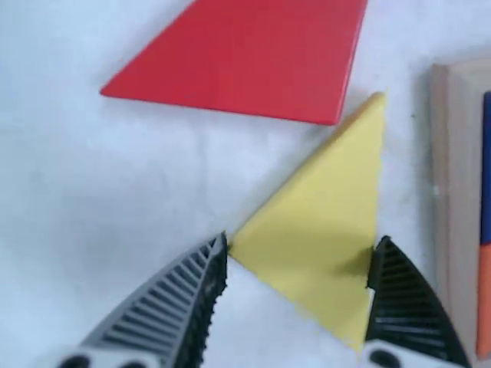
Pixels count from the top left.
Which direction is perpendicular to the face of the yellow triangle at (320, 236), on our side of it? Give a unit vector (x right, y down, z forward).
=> (-0.02, 0.35, -0.94)
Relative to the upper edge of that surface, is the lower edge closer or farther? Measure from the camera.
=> Farther.
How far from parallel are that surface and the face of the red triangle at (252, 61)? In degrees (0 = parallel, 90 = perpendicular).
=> 8 degrees.
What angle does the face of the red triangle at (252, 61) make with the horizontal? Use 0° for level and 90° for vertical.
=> 7 degrees.
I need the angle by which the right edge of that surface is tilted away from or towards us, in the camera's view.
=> Towards by 3 degrees.
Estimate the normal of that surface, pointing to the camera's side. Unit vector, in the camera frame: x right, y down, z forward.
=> (-0.08, 0.24, -0.97)
